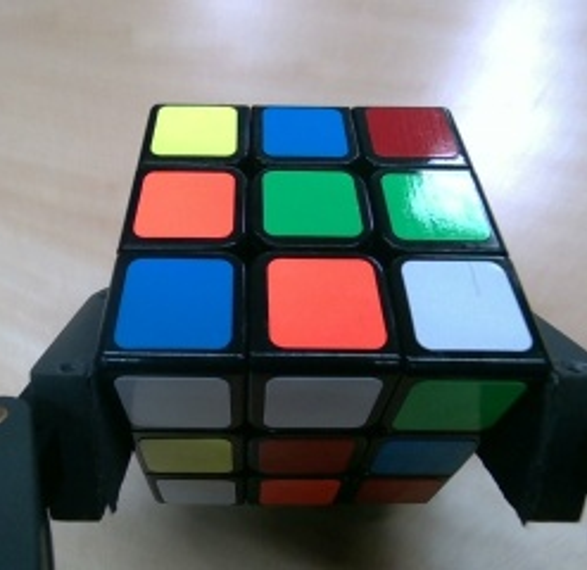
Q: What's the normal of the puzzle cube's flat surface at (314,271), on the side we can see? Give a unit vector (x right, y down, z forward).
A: (0.08, -0.61, -0.79)
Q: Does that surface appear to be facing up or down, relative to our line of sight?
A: Up.
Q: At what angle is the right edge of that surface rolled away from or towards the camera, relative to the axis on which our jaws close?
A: 0 degrees.
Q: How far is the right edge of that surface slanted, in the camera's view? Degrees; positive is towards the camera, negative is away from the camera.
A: -8
